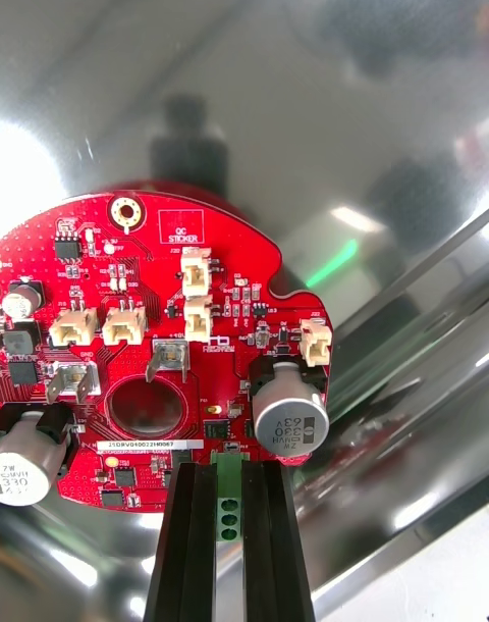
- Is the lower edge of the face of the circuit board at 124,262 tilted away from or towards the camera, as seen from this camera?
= away from the camera
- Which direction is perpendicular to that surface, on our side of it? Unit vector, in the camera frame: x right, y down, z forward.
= [0.09, 0.40, -0.91]
